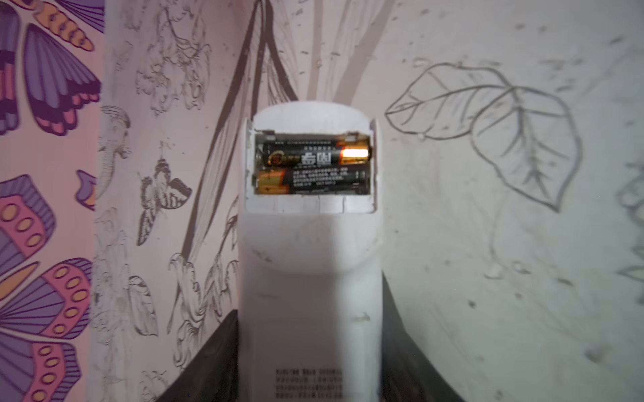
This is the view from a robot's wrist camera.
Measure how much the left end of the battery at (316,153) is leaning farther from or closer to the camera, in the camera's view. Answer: 2 degrees farther from the camera
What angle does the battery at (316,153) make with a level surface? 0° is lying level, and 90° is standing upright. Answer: 28 degrees
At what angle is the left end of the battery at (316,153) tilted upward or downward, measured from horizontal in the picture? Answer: 0 degrees
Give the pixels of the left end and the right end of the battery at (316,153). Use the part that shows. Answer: (262,153) and (370,153)
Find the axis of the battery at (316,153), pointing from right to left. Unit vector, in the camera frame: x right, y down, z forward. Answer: [-1.00, -0.01, 0.01]
